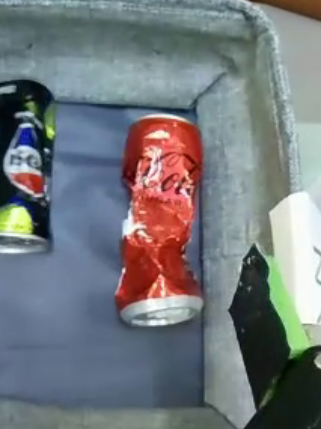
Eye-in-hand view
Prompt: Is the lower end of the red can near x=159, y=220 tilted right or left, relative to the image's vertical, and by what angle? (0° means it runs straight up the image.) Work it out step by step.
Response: Ends: lower x=153, y=326; upper x=163, y=115
Result: Left by 3 degrees

